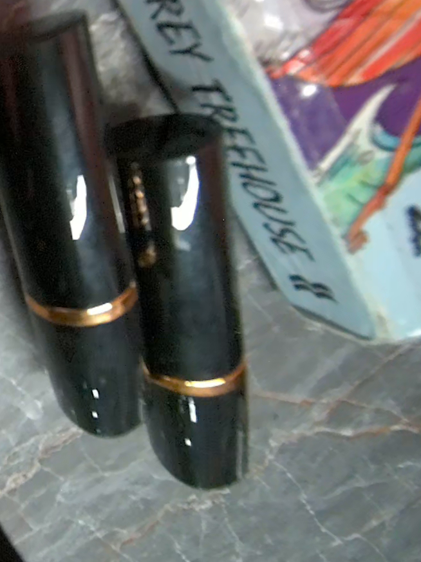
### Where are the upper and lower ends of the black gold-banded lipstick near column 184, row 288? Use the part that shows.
column 160, row 116 and column 212, row 491

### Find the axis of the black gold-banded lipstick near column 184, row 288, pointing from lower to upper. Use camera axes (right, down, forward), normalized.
(-0.03, -0.80, -0.60)

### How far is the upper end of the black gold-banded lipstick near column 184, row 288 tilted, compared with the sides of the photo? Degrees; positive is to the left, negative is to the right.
8

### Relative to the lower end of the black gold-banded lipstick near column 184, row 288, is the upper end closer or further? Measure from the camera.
Closer

